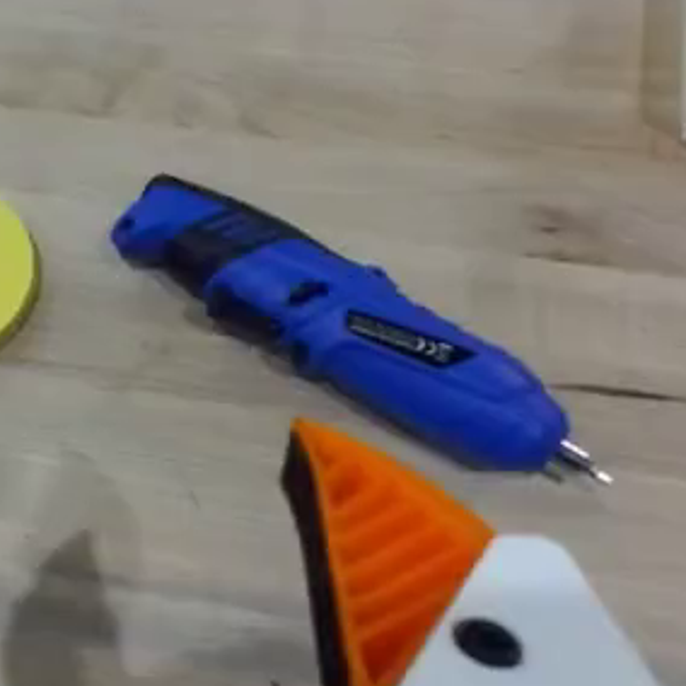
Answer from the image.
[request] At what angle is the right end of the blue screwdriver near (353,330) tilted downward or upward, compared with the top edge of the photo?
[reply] 31 degrees downward.
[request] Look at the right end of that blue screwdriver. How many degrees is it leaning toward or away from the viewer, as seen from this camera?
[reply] 2 degrees toward the viewer.
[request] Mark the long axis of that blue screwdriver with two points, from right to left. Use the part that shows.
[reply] (608,483) and (131,198)
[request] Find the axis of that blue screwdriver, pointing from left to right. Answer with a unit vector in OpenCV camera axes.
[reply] (0.84, 0.54, -0.03)
